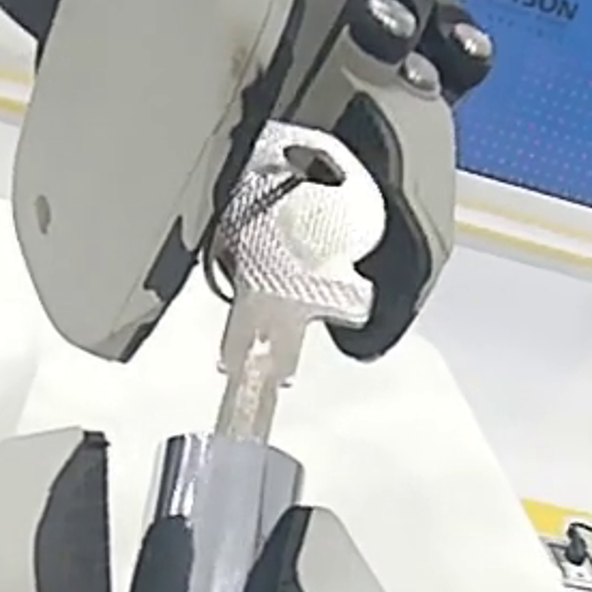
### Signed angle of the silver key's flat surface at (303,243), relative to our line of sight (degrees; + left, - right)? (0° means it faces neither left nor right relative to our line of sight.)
-27

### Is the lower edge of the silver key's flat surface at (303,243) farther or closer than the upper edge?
Closer.

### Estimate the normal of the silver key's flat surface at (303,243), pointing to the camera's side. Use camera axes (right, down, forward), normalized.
x=0.39, y=-0.45, z=-0.81

